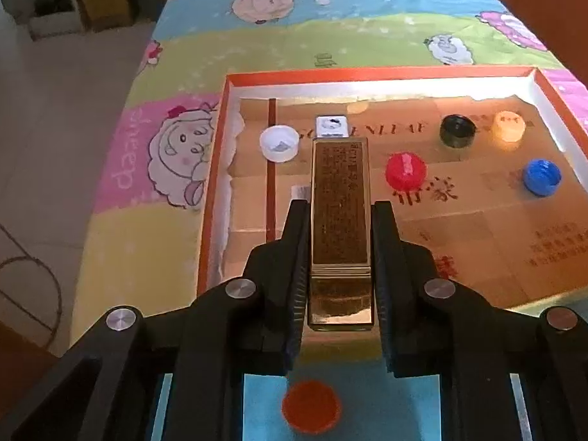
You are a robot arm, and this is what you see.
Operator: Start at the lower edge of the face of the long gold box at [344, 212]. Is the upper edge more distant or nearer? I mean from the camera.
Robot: More distant.
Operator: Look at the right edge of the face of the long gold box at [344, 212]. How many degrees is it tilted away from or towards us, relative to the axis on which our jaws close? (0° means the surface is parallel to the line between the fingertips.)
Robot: 0°.
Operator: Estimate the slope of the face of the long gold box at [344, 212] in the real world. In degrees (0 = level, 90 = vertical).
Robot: 12°.
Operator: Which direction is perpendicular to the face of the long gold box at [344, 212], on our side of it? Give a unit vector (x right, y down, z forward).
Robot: (-0.09, -0.37, -0.92)
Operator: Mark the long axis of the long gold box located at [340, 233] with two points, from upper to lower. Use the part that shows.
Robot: [343, 134] and [337, 330]
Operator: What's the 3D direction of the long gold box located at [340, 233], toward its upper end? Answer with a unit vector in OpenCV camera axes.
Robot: (0.09, -0.94, 0.34)
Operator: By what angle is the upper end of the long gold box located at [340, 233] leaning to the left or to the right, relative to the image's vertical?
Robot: 2° to the right.
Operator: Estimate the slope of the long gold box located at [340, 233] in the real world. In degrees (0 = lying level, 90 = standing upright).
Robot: 13°.
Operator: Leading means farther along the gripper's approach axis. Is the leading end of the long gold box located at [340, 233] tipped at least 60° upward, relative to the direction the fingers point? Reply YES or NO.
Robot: NO
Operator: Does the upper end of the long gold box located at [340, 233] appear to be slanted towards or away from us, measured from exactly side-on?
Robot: Away from us.
